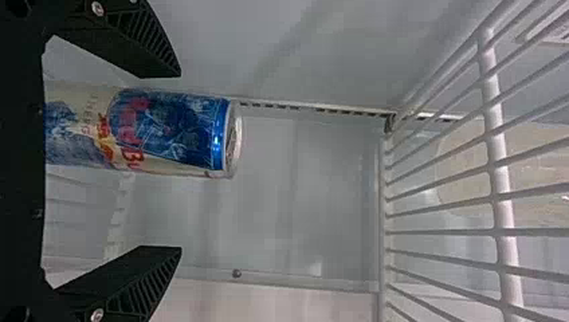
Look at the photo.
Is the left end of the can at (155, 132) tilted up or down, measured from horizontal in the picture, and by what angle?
Up by 6 degrees.
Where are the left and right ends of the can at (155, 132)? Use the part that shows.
(44, 120) and (241, 141)
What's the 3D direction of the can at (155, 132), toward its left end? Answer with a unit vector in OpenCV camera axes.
x=-0.99, y=-0.11, z=0.01
